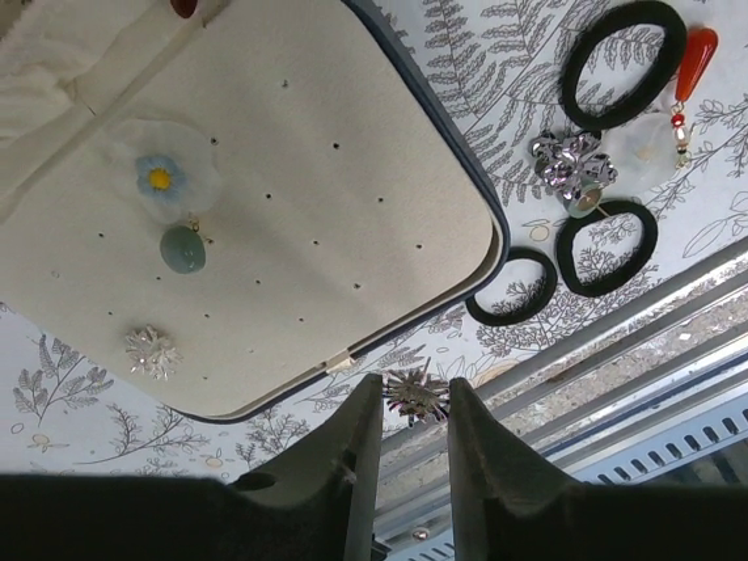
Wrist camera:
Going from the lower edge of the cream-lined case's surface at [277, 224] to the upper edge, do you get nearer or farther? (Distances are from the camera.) nearer
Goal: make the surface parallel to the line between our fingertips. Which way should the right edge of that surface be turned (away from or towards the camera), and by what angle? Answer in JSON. {"turn": "towards", "degrees": 3}
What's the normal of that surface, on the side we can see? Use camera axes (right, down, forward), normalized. (-0.02, 0.59, -0.81)
